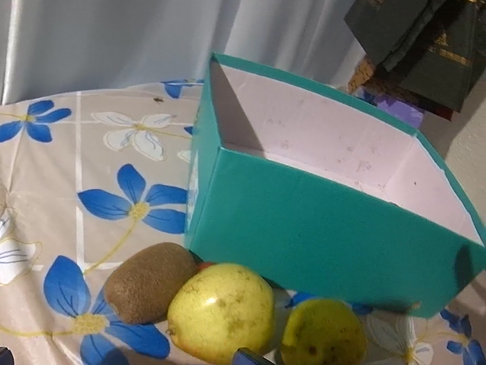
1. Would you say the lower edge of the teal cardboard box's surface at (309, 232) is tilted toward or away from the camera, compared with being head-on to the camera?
Away
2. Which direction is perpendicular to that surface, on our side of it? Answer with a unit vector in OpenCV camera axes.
x=0.04, y=0.61, z=-0.79
